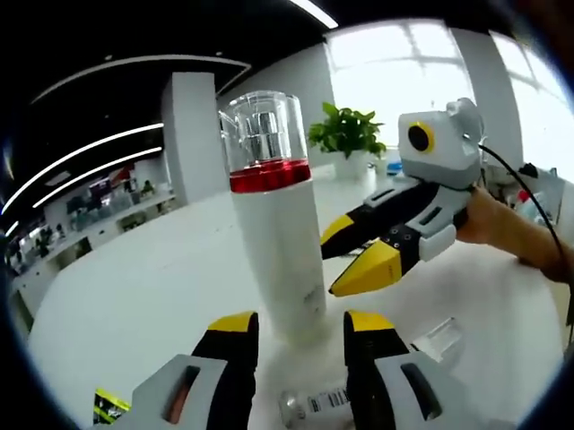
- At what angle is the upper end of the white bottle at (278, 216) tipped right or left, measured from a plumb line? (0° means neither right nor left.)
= 0°
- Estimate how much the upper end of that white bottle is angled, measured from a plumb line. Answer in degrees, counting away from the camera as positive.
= 3
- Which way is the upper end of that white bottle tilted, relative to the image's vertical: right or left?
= Left
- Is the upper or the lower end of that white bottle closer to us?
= Upper
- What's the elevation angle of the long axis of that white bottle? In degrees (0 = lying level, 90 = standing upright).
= 87°
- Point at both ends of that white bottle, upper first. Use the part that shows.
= (260, 91) and (301, 341)
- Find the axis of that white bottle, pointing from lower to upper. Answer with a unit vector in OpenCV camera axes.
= [-0.15, -0.96, -0.25]
